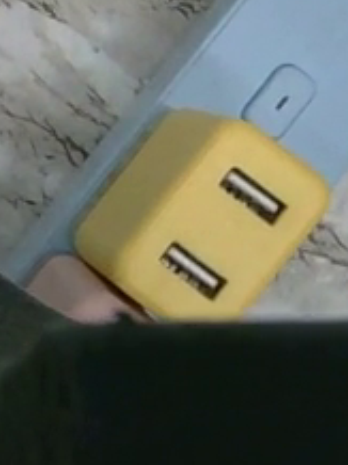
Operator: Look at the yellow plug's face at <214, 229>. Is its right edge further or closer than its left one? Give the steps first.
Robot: Normal (right, down, forward): [0.26, 0.13, -0.96]
Result: further
